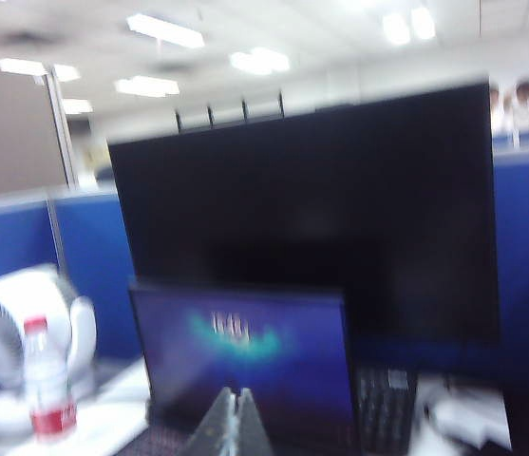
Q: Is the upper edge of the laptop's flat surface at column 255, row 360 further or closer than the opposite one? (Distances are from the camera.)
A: closer
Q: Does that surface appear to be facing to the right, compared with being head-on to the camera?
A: no
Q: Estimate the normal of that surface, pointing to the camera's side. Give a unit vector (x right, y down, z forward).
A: [-0.48, 0.27, -0.83]
